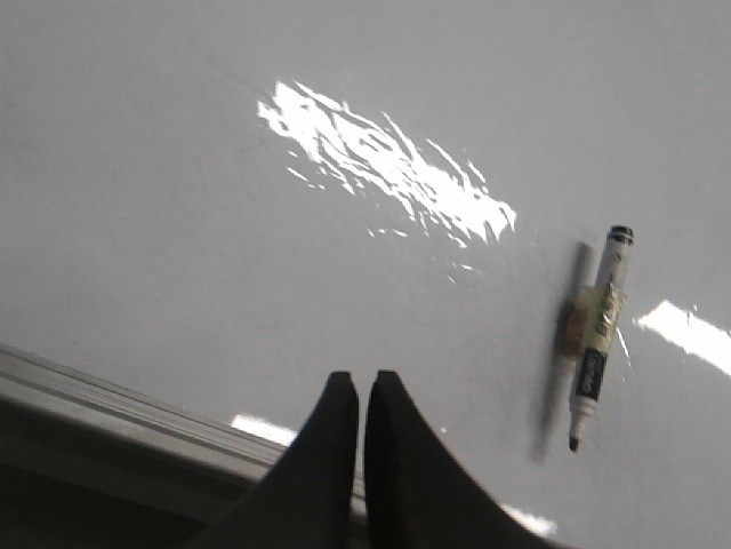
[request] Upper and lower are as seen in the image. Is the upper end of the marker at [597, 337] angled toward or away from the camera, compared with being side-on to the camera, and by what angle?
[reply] 12° away
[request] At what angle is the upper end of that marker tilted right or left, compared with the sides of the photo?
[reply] 13° right
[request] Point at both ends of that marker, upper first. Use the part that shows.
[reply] [623, 226] and [572, 451]
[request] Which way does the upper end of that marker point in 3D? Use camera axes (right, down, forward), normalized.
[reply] (0.31, -0.93, 0.19)
